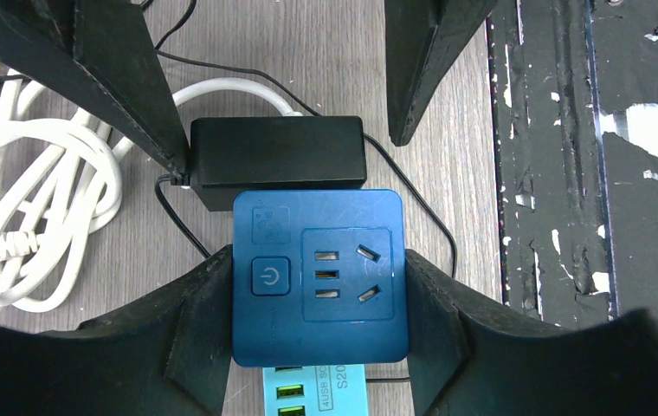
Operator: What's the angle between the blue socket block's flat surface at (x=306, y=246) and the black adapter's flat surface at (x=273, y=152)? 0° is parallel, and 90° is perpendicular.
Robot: 6°
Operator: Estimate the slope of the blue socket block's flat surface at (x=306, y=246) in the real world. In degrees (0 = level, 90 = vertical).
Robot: 6°
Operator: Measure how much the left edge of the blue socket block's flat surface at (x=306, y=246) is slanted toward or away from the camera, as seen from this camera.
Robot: 0°
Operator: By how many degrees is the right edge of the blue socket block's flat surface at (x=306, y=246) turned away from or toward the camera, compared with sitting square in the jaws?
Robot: 3° away from the camera
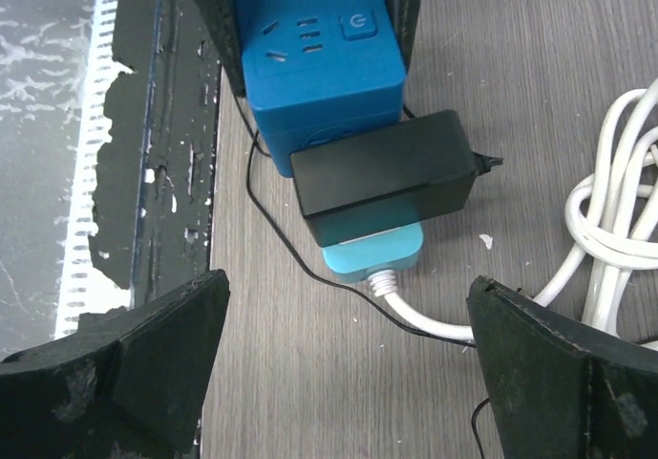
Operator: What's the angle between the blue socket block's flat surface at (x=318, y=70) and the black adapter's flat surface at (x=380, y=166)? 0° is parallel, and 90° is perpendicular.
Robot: 3°
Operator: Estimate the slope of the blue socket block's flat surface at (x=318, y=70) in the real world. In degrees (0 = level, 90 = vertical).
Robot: 12°
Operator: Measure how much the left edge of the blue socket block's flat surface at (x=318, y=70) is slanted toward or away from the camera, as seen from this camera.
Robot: 8° away from the camera
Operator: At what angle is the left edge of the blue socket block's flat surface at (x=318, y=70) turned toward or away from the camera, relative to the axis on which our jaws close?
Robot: 2° away from the camera
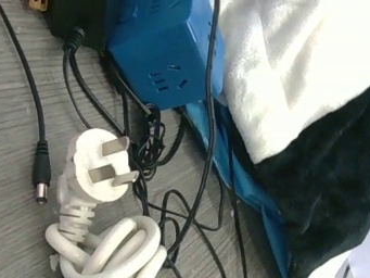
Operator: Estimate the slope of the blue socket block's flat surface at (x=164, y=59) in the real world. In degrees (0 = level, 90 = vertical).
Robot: 89°
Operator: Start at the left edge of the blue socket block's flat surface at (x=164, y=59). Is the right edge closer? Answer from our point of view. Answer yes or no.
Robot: yes
